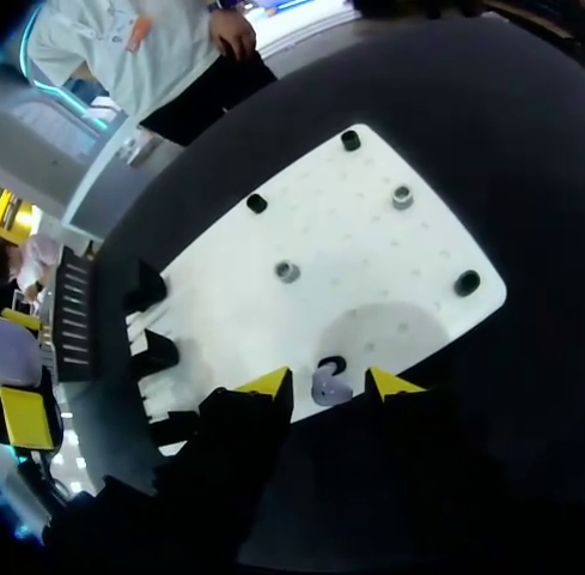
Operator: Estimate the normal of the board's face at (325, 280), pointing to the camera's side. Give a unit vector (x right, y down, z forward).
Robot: x=-0.47, y=-0.23, z=-0.85
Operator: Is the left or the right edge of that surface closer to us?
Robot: right
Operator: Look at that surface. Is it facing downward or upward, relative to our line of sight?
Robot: up
